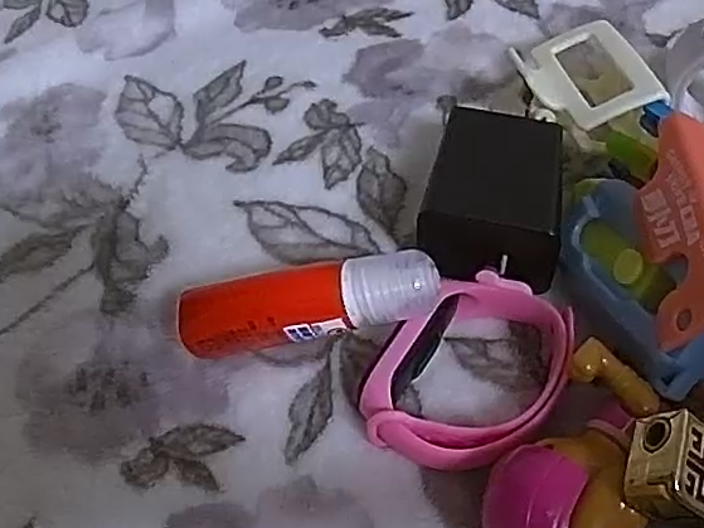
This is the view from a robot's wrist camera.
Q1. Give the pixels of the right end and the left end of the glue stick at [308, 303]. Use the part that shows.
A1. [440, 276] and [177, 333]

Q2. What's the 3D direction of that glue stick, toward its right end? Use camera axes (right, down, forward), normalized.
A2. x=0.96, y=-0.21, z=-0.20

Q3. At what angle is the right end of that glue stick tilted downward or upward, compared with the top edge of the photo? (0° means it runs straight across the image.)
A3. up by 12 degrees

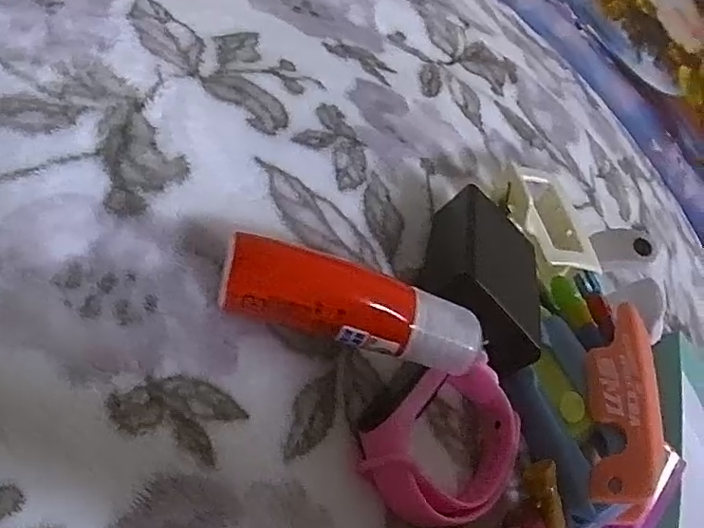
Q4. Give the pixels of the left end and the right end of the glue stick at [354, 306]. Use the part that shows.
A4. [223, 268] and [481, 353]

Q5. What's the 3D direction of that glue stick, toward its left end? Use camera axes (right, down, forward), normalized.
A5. x=-0.93, y=-0.25, z=-0.27

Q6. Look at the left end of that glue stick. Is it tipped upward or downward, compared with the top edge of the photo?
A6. up

